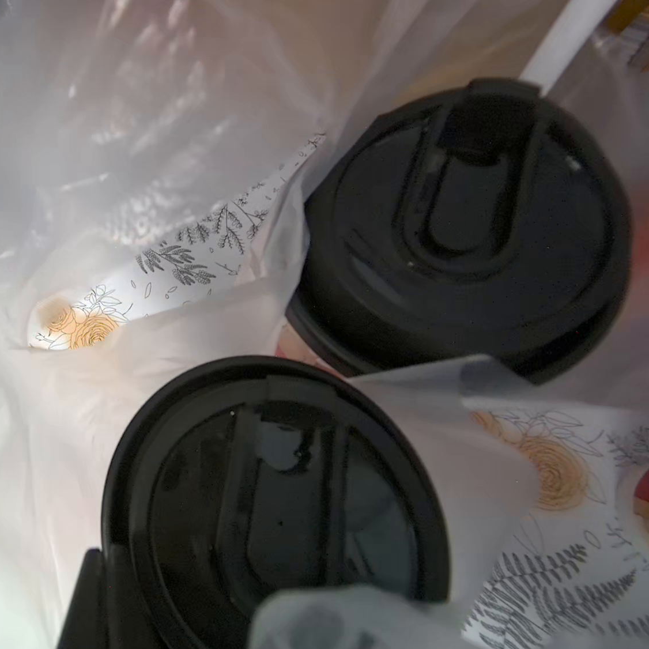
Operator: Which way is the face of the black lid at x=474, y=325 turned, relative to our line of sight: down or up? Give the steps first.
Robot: Normal (right, down, forward): x=0.25, y=-0.18, z=-0.95
Result: Up.
